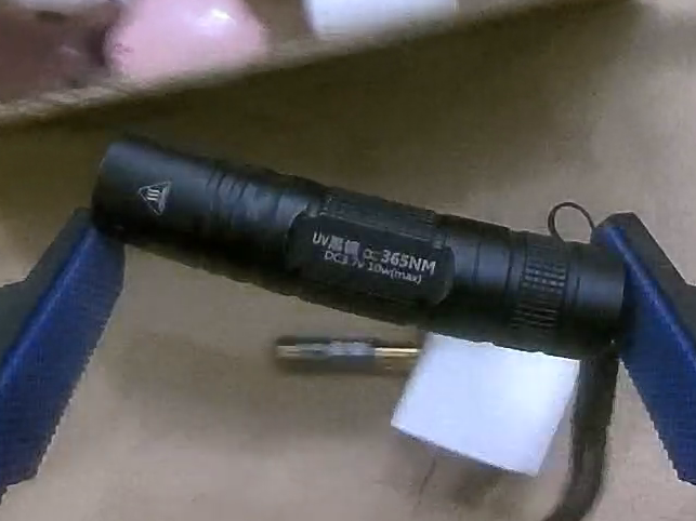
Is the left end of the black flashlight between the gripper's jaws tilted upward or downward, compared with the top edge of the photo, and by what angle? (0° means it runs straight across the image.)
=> up by 14 deg
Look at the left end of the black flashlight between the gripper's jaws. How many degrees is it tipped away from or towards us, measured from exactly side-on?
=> away by 4 deg
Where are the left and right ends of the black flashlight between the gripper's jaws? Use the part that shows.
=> (97,176) and (624,310)
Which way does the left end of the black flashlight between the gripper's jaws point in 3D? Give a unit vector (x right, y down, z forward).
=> (-0.96, -0.25, 0.08)
